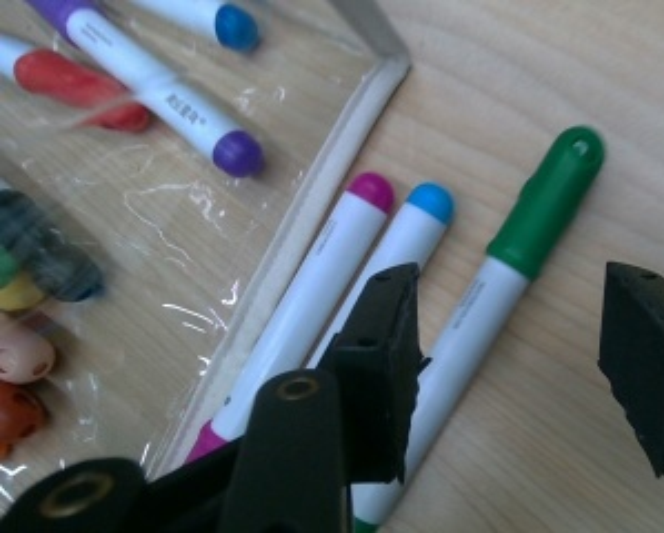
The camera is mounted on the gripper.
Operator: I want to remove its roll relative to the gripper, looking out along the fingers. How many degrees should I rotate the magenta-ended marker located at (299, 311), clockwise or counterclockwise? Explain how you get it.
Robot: Ends: upper (382, 177); lower (203, 467)
Axis, lower to upper (right, down, forward): x=0.51, y=-0.85, z=-0.09
Fingers: x=0.26, y=-0.31, z=0.92
Result: turn it CCW by 33°
